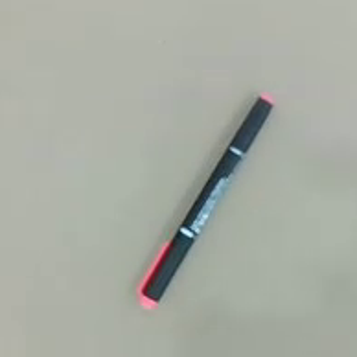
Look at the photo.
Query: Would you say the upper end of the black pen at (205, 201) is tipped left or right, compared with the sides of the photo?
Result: right
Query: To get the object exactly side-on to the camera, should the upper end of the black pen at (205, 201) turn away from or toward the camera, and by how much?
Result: turn it away from the camera by 3 degrees
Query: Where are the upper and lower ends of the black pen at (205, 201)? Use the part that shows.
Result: (270, 97) and (141, 305)
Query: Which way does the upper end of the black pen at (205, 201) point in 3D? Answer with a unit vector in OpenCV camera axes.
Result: [0.52, -0.85, -0.04]
